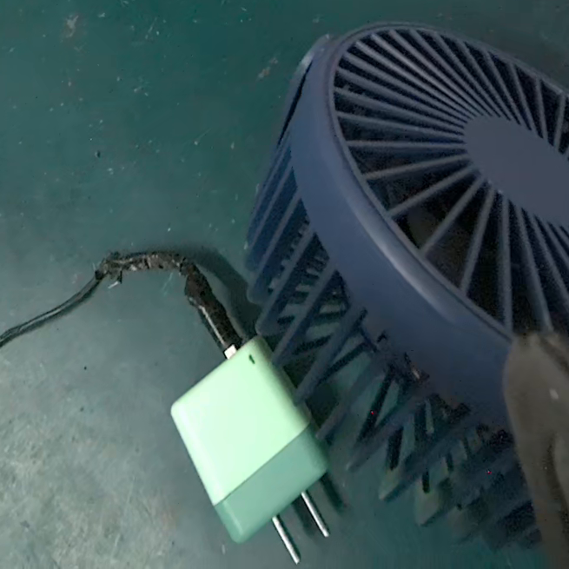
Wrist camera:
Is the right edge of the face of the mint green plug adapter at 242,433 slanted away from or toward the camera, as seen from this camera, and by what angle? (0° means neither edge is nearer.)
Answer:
Toward by 4°.
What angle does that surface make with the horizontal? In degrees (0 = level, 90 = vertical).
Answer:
5°.
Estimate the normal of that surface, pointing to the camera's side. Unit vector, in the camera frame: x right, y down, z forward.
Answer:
x=0.00, y=-0.10, z=-0.99
